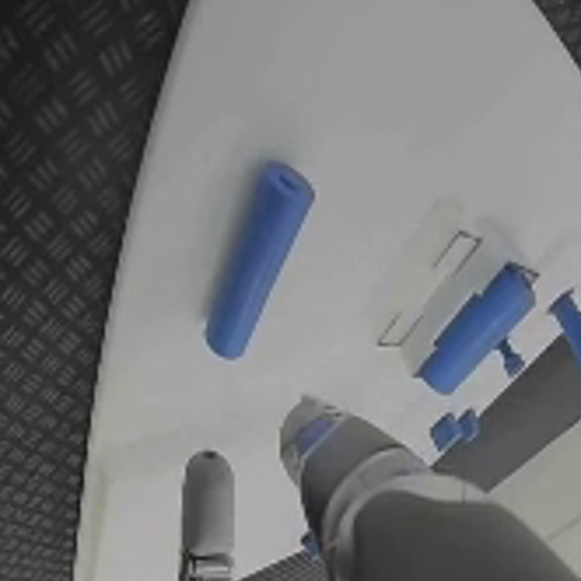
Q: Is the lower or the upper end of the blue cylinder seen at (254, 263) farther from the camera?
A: lower
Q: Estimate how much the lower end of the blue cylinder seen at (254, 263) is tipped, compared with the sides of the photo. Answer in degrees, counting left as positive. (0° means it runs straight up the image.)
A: 22
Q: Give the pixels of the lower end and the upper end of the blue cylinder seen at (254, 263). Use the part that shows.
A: (218, 355) and (293, 171)
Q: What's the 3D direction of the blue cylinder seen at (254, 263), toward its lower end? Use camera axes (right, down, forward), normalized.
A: x=-0.42, y=0.73, z=0.54
